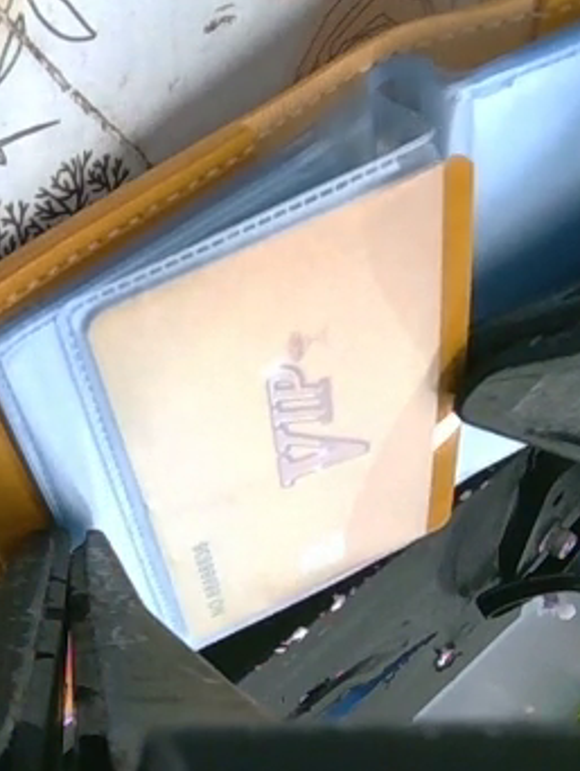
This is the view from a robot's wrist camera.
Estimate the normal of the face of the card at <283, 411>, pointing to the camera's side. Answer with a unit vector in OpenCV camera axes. x=0.52, y=0.58, z=-0.63
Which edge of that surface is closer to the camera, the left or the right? the left edge
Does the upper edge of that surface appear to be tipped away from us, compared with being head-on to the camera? no
